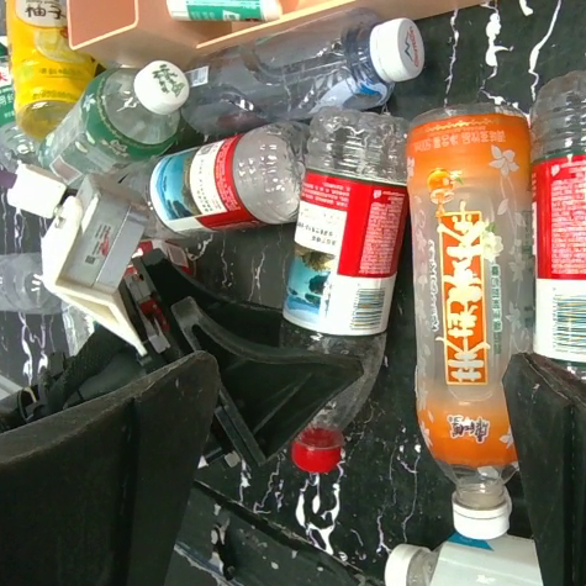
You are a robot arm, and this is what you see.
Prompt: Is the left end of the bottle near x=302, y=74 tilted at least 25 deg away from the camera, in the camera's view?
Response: yes

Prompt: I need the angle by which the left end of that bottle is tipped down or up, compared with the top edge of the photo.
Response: down by 14 deg

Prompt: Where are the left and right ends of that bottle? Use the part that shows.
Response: x=180, y=106 and x=422, y=44

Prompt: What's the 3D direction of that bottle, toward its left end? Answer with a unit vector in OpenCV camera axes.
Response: (-0.78, 0.01, 0.63)

